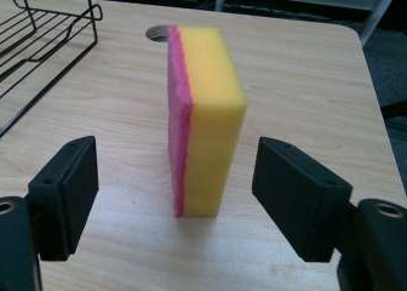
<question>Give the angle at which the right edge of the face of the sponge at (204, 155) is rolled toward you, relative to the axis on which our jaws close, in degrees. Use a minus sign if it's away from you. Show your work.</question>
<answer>Normal (right, down, forward): x=0.10, y=0.75, z=-0.65
Line between the fingertips: x=0.98, y=0.01, z=0.19
Result: 1</answer>
